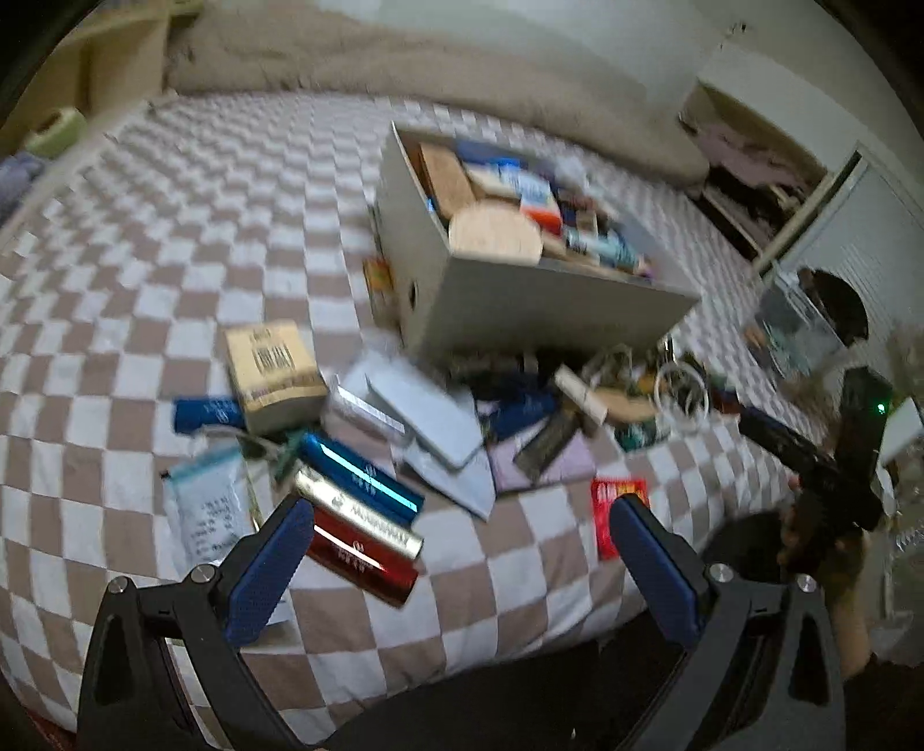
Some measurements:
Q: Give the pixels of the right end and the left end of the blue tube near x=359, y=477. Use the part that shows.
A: x=417, y=514 and x=303, y=437
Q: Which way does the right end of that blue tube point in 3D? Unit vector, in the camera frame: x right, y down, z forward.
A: (0.84, 0.54, -0.02)
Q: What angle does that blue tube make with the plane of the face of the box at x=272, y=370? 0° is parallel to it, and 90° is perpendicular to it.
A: 3 deg
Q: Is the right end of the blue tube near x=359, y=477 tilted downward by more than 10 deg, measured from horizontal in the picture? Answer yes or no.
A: yes
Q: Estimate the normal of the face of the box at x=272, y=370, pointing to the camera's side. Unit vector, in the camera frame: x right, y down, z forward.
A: (0.36, -0.70, -0.61)
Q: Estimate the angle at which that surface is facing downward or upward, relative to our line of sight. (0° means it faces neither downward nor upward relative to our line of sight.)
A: 46 deg up
